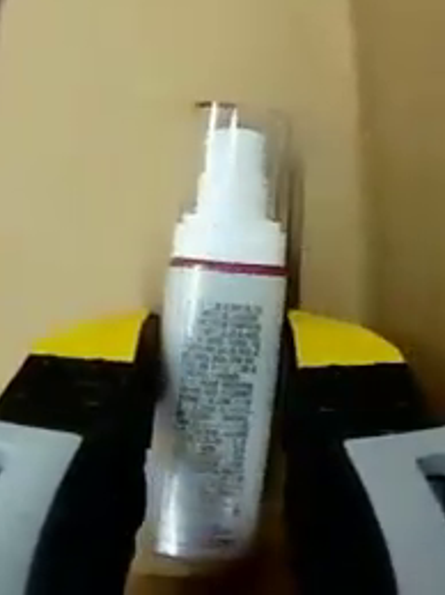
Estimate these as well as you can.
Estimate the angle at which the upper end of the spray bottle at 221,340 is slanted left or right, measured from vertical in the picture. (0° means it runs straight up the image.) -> Right by 7 degrees
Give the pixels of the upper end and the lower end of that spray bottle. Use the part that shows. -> 246,108 and 192,564
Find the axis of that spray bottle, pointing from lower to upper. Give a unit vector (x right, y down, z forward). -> (0.11, -0.99, 0.06)
